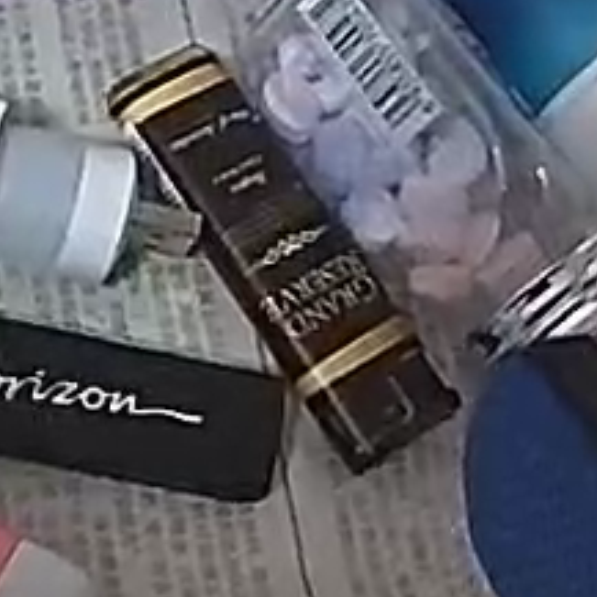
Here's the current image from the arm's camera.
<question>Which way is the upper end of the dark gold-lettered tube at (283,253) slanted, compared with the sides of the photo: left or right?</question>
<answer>Left.</answer>
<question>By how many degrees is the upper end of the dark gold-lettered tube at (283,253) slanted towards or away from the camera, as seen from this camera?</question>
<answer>12° away.</answer>
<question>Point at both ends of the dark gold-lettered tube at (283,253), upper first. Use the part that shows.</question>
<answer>(153,60) and (411,447)</answer>
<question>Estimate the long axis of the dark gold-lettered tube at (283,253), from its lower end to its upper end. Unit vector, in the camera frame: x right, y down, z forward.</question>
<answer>x=-0.55, y=-0.82, z=0.17</answer>
